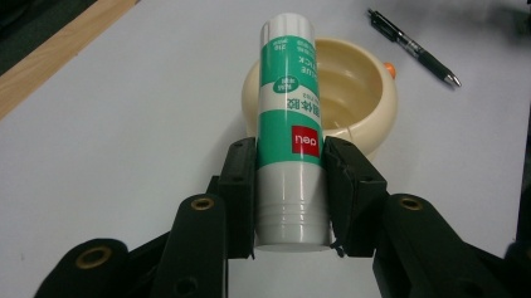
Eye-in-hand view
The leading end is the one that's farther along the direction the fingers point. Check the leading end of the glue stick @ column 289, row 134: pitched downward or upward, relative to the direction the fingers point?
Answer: up
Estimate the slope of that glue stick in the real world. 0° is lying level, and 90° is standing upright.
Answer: 7 deg
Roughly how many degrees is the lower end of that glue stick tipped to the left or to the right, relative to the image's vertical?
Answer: 1 deg right
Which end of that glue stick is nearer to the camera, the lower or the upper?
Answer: lower
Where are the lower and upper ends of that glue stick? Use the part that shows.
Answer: column 290, row 249 and column 287, row 13
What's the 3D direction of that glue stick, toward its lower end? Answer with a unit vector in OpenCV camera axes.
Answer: [-0.02, 0.92, -0.38]
